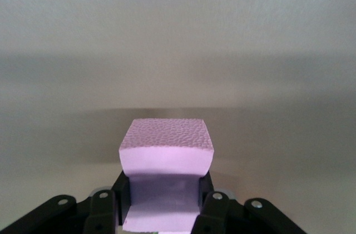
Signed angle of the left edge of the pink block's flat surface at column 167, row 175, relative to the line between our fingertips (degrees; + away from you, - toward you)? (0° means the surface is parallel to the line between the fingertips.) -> 0
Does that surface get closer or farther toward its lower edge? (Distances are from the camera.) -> Farther.
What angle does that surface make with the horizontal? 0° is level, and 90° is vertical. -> 4 degrees.
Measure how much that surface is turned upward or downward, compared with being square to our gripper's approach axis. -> 11 degrees downward.
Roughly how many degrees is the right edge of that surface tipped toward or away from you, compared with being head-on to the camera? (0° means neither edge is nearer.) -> 3 degrees toward me.
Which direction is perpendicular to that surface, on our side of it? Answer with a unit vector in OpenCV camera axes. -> (0.00, 0.34, -0.94)
